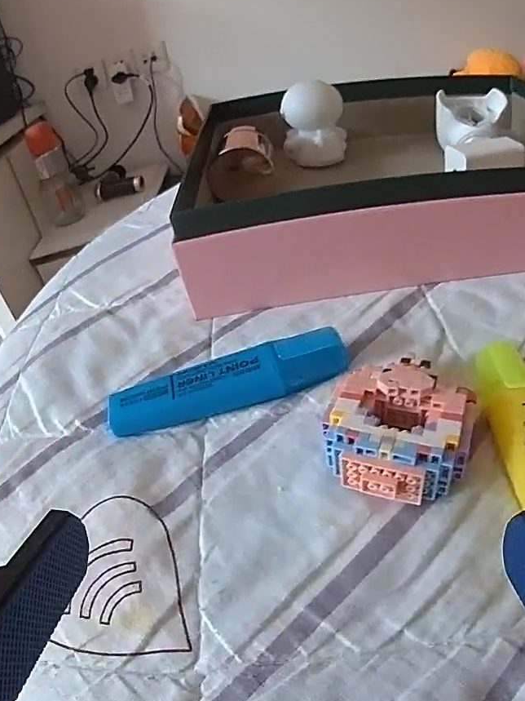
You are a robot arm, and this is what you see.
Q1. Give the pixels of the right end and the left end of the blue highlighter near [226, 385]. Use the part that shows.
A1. [346, 349] and [106, 420]

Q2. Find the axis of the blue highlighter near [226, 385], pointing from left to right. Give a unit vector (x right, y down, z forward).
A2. [0.96, -0.28, 0.02]

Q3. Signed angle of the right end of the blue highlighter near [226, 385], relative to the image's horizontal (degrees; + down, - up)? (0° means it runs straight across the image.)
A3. -16

